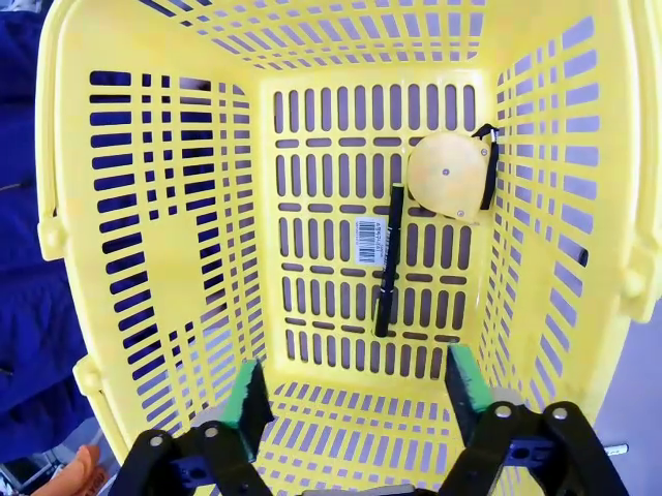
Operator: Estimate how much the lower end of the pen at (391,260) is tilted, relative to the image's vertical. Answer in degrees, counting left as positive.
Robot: 7
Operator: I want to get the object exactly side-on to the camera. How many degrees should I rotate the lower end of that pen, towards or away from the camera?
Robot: turn it 19 degrees towards the camera
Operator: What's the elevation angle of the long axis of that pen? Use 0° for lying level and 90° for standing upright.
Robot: 0 degrees
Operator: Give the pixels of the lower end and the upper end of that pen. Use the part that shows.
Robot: (381,337) and (399,183)
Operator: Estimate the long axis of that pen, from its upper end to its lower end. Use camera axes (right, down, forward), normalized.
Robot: (-0.06, 0.96, 0.29)
